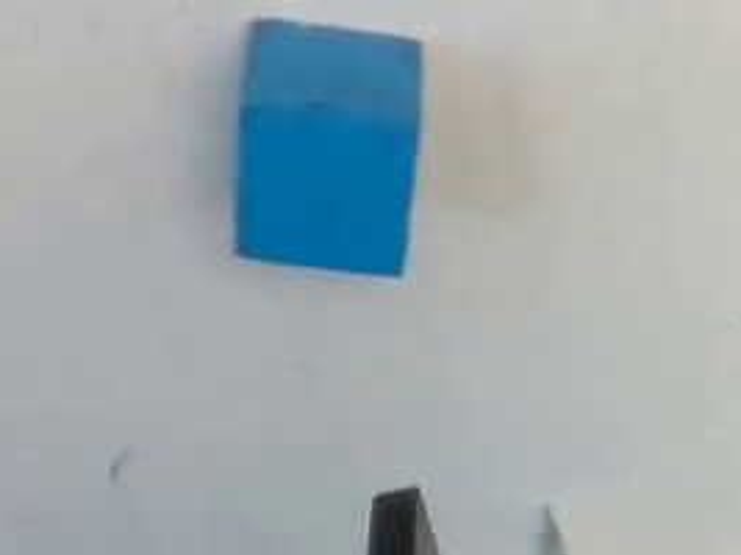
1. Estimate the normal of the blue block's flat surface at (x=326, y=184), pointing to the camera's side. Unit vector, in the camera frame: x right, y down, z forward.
x=-0.01, y=0.53, z=-0.85
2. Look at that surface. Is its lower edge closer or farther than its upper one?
Farther
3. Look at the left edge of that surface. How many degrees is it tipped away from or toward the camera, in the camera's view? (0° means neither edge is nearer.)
Away by 2 degrees
